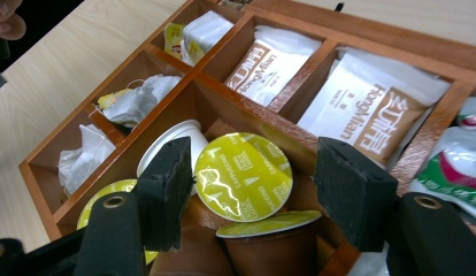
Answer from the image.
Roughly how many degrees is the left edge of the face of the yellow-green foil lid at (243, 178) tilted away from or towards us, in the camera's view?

2 degrees towards

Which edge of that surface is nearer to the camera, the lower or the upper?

lower

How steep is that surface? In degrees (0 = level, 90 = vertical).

17 degrees

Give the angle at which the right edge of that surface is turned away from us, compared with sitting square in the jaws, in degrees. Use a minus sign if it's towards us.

-1

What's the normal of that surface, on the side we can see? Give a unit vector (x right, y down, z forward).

(0.02, -0.58, -0.81)

